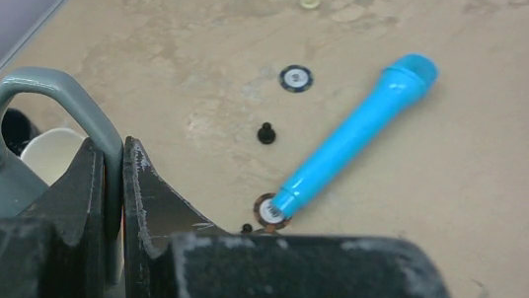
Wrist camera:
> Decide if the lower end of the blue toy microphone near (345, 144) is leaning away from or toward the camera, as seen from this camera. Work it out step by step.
Ends: lower (271, 220); upper (427, 58)
Axis, upper to lower (right, down, forward): (-0.67, 0.70, -0.25)
Result: Toward the camera.
